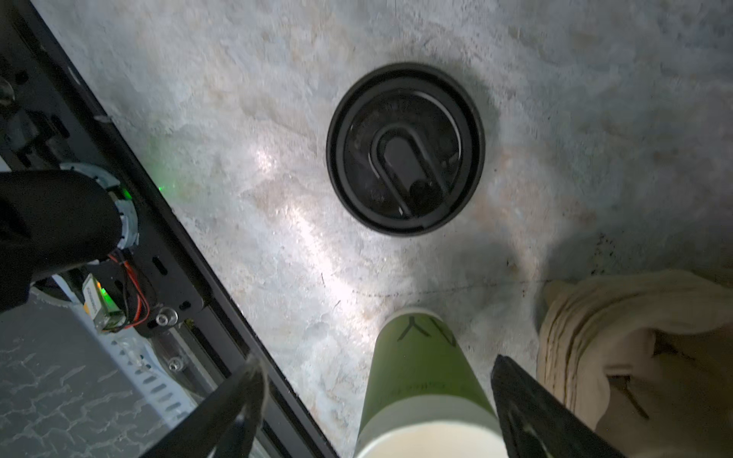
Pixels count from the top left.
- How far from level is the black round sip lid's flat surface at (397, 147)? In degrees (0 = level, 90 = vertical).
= 6 degrees
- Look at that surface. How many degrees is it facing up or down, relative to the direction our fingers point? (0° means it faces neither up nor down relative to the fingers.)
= 11 degrees up
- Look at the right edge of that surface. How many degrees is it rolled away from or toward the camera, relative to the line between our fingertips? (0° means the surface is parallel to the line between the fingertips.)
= 8 degrees toward the camera
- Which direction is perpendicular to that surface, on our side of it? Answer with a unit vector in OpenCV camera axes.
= x=-0.16, y=0.28, z=-0.95
